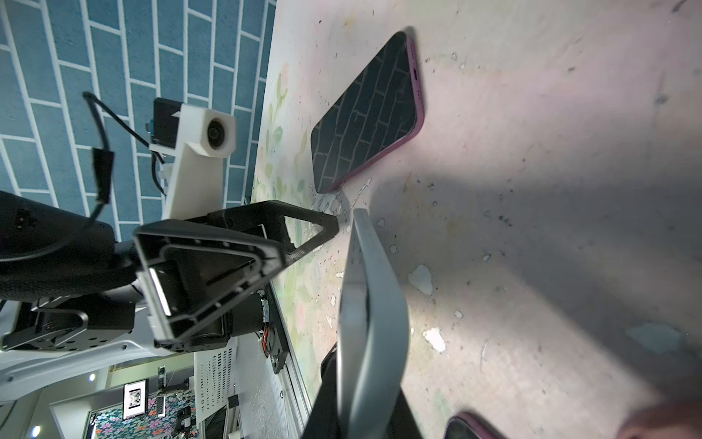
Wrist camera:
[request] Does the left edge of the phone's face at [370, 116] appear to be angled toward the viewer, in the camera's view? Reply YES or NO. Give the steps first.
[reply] Normal (right, down, forward): [-0.82, 0.01, -0.58]
Result: NO
